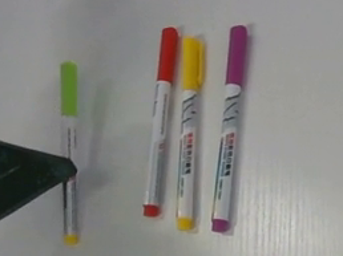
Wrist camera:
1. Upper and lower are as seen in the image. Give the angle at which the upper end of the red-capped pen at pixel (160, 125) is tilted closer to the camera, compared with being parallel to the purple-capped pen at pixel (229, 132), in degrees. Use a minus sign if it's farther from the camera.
0
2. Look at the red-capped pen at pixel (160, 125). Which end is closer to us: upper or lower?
lower
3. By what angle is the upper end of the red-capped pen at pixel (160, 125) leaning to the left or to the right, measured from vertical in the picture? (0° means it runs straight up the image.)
6° right
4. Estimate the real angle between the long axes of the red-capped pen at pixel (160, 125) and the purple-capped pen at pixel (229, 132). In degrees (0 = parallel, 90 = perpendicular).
1°
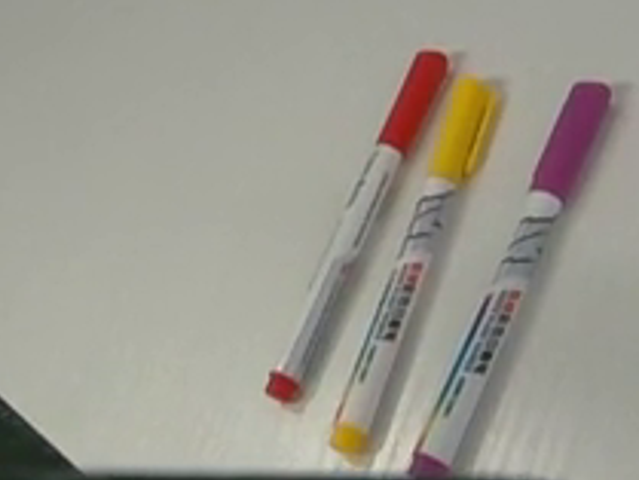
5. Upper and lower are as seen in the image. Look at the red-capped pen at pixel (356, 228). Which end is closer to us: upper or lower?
lower
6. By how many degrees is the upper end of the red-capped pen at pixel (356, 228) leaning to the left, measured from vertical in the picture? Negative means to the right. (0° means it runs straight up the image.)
-24
